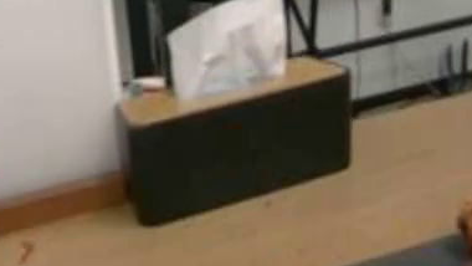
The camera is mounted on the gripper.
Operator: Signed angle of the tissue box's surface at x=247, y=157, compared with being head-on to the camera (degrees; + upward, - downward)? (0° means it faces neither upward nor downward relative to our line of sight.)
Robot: -16
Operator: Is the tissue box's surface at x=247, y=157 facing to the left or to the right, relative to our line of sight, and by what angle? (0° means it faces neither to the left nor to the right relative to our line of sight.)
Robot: 17° to the right.
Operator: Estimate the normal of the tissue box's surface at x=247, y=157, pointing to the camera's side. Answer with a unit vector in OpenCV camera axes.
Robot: (0.27, 0.24, -0.93)
